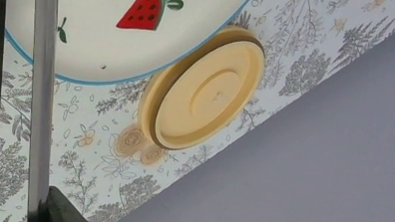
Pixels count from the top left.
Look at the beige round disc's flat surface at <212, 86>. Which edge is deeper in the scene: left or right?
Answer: Right.
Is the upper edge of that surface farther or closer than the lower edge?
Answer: Closer.
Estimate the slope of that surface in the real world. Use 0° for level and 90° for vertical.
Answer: 2 deg.
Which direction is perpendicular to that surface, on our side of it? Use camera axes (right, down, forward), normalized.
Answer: [0.61, 0.63, -0.49]
